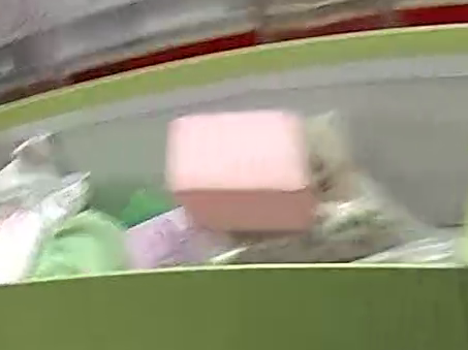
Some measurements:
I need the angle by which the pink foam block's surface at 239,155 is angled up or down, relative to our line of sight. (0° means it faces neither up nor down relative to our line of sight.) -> up by 53°
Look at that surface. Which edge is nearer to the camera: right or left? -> the right edge
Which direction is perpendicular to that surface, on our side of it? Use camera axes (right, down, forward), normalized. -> [-0.21, -0.77, -0.60]
